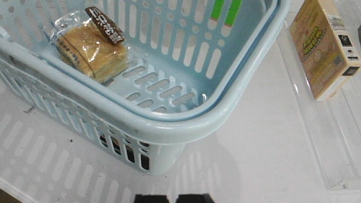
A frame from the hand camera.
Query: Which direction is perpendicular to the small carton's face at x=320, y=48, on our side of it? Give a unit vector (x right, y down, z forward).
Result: [-0.98, 0.00, -0.18]
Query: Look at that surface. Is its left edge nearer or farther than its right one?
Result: farther
